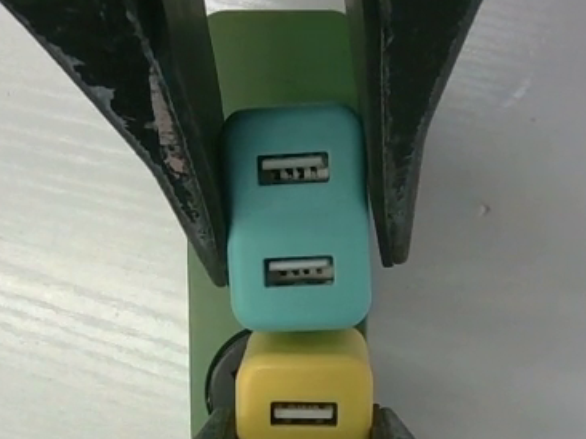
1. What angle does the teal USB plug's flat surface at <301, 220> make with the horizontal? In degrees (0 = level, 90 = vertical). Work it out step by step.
Normal (right, down, forward): [-0.02, -0.01, -1.00]
Up: [-0.10, -0.01, -0.99]
Result: 5 deg
